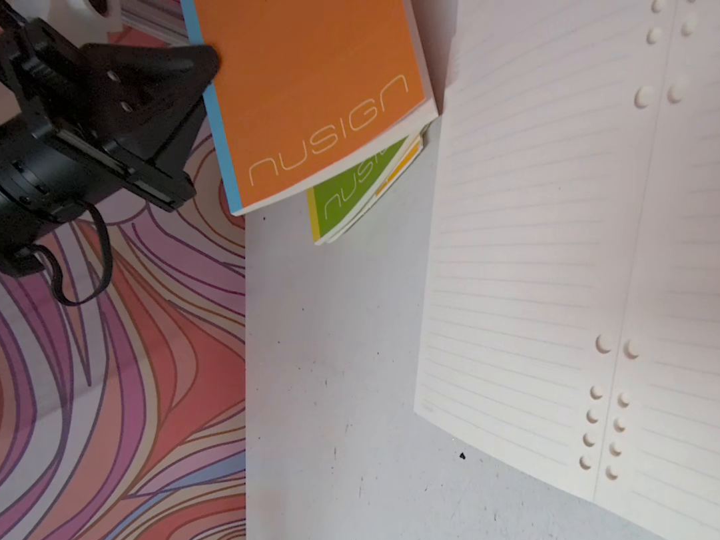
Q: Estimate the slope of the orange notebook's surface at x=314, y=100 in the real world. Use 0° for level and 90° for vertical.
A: 31 degrees
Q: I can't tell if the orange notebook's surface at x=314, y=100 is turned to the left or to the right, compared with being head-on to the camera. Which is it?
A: left
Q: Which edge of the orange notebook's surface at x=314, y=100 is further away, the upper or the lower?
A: upper
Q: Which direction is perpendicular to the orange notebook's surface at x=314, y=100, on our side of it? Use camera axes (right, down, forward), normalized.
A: (-0.55, -0.21, -0.81)
